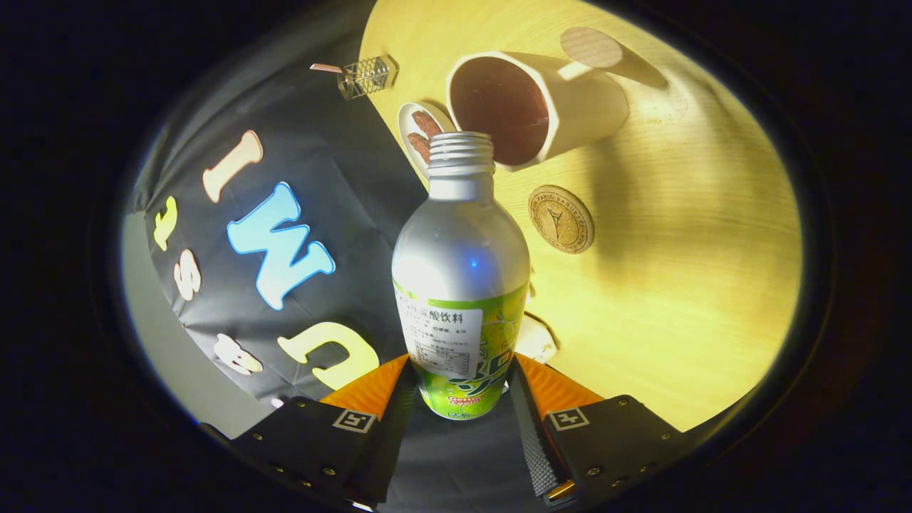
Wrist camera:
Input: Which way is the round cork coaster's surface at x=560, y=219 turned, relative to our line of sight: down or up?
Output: Down.
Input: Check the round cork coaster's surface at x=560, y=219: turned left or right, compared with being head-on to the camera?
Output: Left.
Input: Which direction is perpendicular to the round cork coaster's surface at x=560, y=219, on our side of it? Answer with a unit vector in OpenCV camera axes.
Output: (-0.77, 0.59, -0.24)
